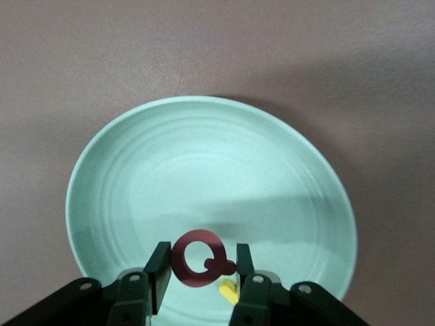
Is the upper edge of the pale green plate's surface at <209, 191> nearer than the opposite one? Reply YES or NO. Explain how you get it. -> Normal (right, down, forward): (-0.17, 0.29, -0.94)
Result: YES
